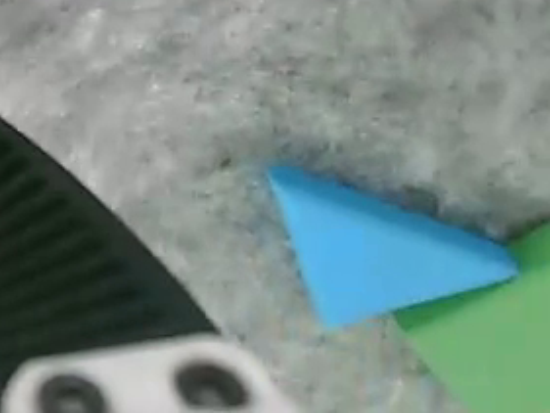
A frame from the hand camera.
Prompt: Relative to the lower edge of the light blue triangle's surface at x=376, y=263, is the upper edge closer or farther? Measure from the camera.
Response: Closer

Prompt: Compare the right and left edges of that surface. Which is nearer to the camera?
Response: Left

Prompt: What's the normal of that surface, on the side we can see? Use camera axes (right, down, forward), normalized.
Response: x=0.21, y=0.62, z=-0.76

